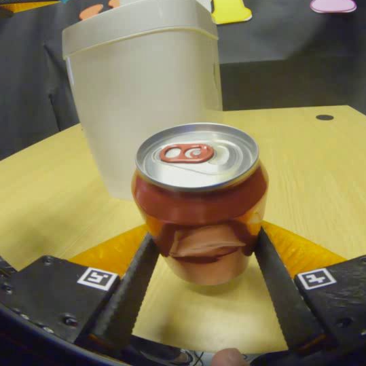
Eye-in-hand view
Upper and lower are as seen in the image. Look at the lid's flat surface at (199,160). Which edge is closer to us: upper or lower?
lower

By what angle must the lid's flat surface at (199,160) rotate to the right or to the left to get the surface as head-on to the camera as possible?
turn it 8° right

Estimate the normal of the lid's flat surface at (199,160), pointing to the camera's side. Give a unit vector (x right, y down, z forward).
(-0.14, -0.64, -0.76)

